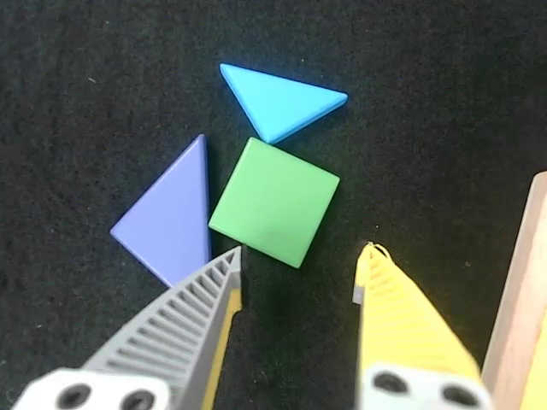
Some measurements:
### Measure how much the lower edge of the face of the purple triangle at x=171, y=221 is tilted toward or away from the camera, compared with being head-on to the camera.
1 degree toward.

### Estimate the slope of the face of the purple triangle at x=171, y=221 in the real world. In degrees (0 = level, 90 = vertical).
1 degree.

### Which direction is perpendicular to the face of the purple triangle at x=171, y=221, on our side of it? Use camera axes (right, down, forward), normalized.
x=0.02, y=-0.06, z=-1.00

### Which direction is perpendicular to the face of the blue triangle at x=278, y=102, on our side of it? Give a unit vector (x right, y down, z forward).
x=0.01, y=-0.06, z=-1.00

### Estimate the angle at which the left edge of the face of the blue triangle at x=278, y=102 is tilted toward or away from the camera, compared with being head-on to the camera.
1 degree toward.

